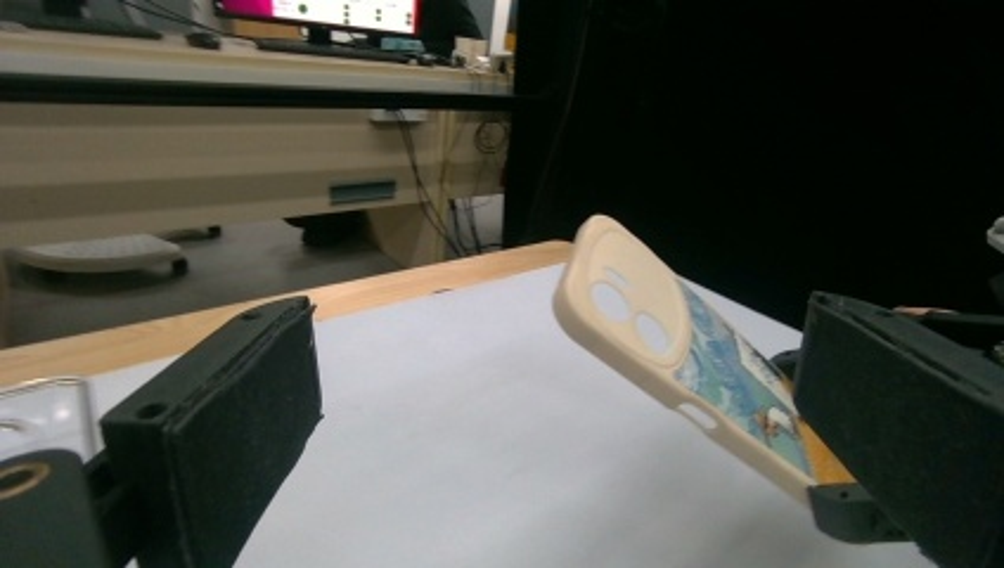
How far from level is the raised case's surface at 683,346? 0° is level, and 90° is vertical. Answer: 31 degrees
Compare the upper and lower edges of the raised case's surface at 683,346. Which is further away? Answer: upper
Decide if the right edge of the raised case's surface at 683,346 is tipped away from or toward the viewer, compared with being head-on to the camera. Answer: away
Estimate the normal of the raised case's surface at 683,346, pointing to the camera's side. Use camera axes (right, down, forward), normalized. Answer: [0.52, -0.59, -0.62]
